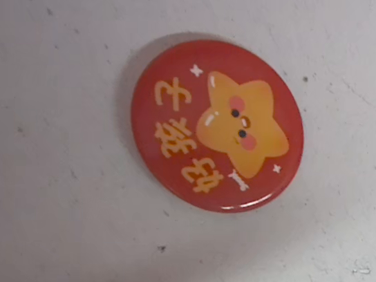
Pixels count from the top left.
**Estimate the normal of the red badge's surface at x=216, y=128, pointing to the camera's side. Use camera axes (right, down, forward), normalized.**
(0.15, -0.16, -0.98)

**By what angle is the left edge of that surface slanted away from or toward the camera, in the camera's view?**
12° toward

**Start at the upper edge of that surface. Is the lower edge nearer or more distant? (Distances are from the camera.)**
Nearer

